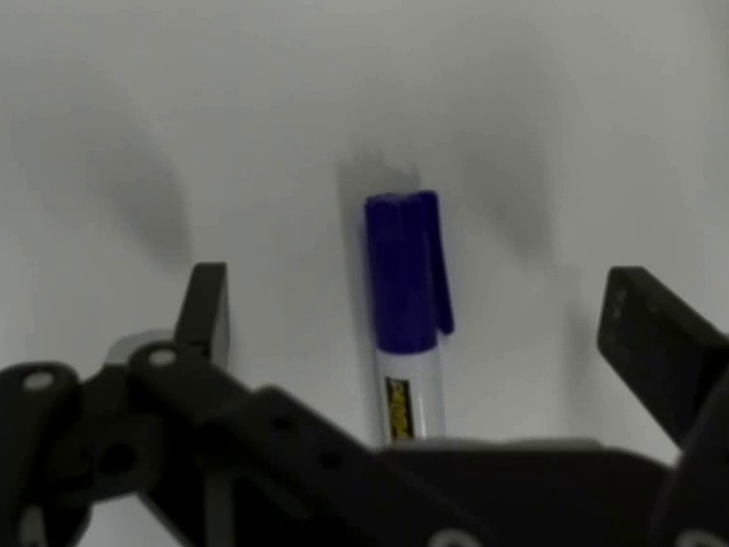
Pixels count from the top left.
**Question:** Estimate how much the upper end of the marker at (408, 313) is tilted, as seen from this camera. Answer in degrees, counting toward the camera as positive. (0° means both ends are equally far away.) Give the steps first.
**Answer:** Ends: upper (405, 191); lower (412, 442)
Axis, lower to upper (right, down, forward): x=-0.03, y=-0.97, z=-0.22
Result: 17

